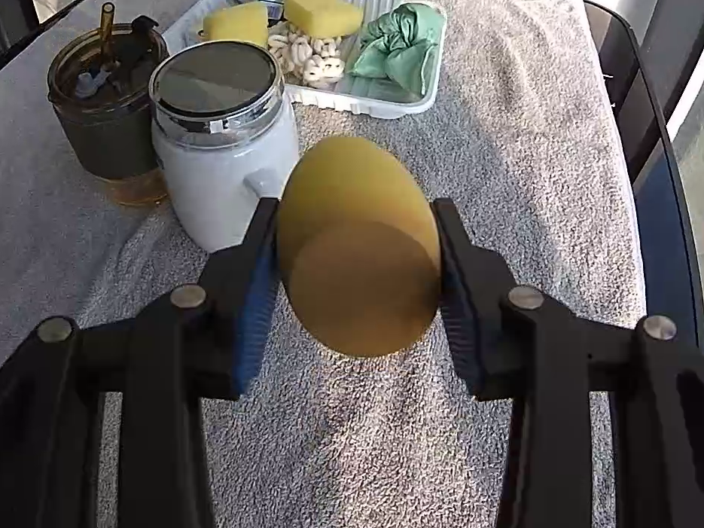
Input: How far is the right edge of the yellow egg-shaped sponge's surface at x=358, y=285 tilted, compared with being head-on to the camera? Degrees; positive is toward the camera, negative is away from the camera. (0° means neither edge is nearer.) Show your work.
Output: Normal (right, down, forward): [-0.04, 0.48, -0.87]
Result: 2
